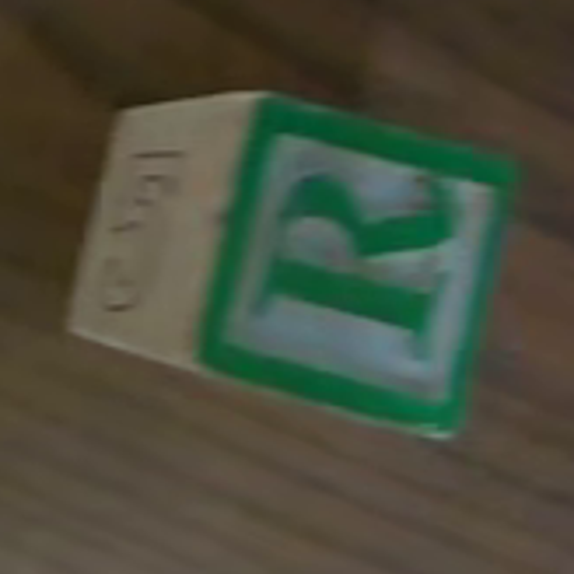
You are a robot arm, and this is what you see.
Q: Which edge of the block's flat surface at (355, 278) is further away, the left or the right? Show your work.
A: Normal (right, down, forward): x=0.50, y=0.06, z=-0.86
Result: right
